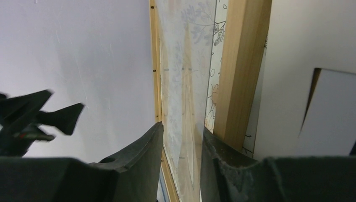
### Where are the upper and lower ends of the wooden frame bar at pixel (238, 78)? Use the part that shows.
(251, 0) and (226, 147)

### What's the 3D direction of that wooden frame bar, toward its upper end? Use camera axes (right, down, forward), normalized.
x=0.02, y=-0.89, z=-0.45

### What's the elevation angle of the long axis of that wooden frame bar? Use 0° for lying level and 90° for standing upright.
0 degrees

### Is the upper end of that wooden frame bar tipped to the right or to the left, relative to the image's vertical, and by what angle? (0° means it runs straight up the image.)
10 degrees right

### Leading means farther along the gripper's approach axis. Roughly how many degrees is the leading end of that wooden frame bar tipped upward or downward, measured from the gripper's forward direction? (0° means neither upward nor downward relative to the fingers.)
67 degrees up

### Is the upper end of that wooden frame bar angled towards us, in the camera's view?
yes

